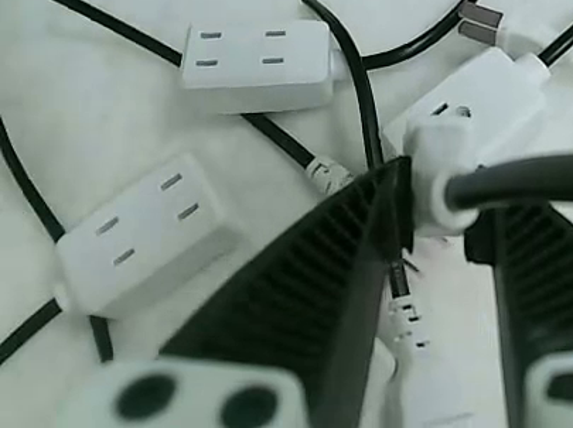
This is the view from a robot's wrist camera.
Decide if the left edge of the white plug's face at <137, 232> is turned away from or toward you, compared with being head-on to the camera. Away
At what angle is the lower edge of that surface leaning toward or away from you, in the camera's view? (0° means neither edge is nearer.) Toward by 13°
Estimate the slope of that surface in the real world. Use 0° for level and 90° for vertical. 6°
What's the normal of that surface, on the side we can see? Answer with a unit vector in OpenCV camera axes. [-0.24, -0.22, -0.94]
